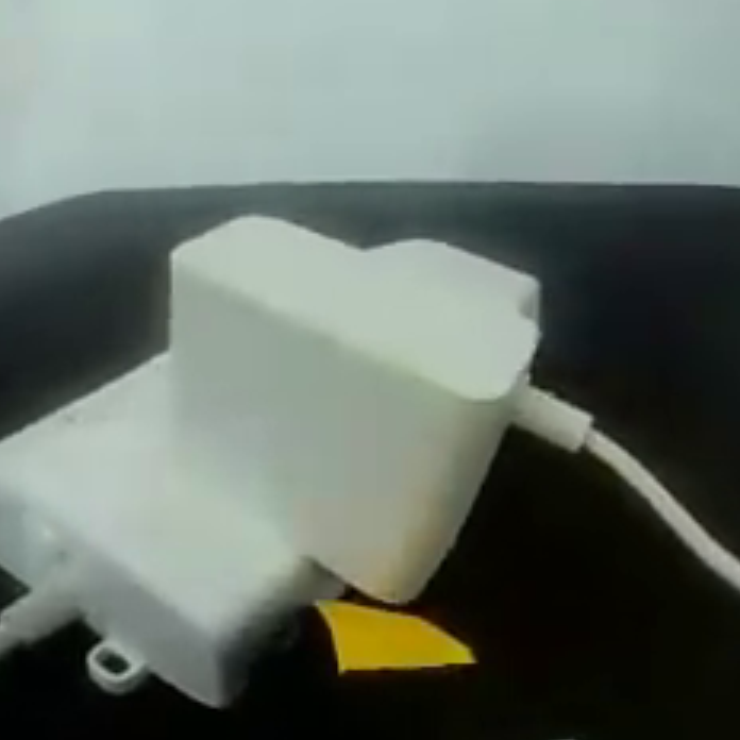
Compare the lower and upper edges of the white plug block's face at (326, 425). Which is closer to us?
the upper edge
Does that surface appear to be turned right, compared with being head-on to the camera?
no
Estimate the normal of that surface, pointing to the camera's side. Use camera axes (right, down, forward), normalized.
(-0.47, 0.41, -0.78)
